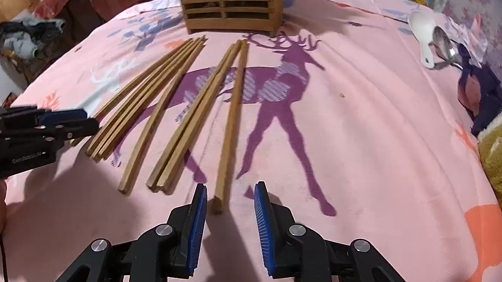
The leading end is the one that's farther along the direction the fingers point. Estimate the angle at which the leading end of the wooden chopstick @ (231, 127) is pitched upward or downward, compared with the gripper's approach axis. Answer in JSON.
{"direction": "up", "degrees": 37}
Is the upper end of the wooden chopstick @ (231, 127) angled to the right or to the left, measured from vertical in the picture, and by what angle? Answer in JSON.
{"direction": "right", "degrees": 9}
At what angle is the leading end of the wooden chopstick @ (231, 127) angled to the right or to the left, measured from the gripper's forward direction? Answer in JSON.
{"direction": "right", "degrees": 8}
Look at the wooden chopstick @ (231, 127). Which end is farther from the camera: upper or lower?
the upper end
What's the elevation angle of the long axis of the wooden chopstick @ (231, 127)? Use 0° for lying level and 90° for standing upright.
0°
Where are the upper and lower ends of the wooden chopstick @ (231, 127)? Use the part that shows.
(245, 40) and (218, 213)
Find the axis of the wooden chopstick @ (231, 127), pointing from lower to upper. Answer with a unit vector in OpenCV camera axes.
(0.06, -0.79, 0.61)
